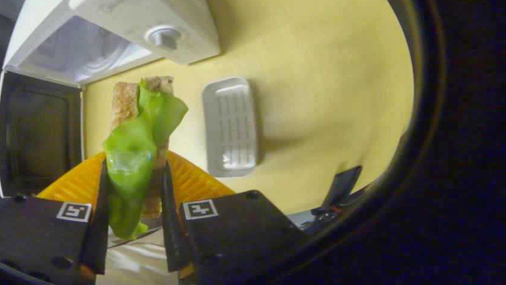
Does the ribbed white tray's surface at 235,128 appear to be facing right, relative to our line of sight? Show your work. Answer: Normal (right, down, forward): [-0.10, 0.15, -0.98]
Result: no
